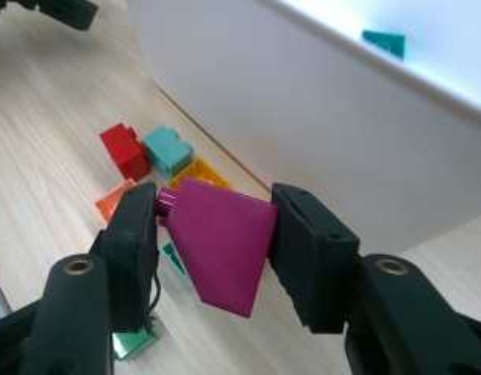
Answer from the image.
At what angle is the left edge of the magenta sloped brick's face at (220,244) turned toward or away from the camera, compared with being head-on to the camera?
toward the camera by 5°

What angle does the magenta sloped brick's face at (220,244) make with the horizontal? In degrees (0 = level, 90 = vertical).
18°

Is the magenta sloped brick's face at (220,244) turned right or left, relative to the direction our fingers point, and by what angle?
left by 2°

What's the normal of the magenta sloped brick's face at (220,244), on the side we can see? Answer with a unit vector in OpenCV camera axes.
[0.14, -0.15, -0.98]

